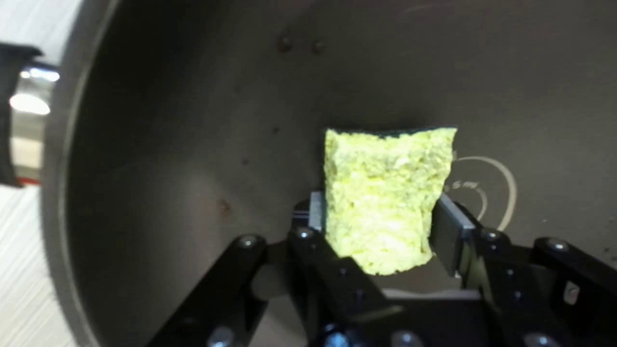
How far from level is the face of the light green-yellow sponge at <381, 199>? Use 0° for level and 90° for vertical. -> 9 deg.
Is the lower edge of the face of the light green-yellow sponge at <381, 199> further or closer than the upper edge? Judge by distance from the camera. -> Further.
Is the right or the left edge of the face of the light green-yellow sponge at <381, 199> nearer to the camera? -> The left edge.
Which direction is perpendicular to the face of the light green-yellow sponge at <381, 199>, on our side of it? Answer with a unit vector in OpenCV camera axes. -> (0.11, 0.30, -0.95)
